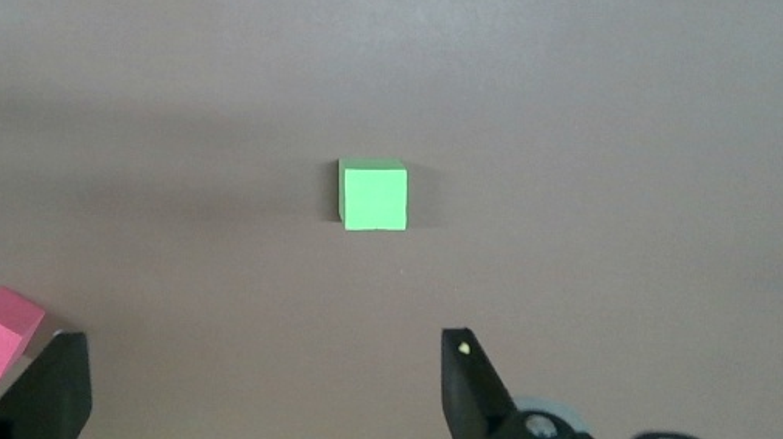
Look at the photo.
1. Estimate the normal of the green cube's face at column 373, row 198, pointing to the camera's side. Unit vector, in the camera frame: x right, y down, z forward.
x=0.14, y=0.28, z=-0.95
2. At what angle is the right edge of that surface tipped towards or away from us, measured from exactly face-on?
Away by 7 degrees
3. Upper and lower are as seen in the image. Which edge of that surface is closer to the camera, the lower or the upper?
Upper
